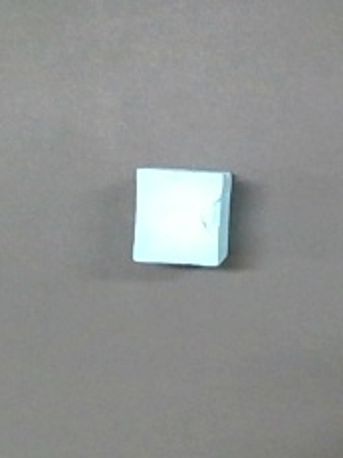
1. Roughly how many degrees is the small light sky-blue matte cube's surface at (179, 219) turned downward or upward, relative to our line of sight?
2 degrees up.
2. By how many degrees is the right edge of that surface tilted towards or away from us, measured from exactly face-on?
10 degrees towards.
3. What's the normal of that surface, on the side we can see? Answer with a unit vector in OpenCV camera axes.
(-0.19, -0.02, -0.98)
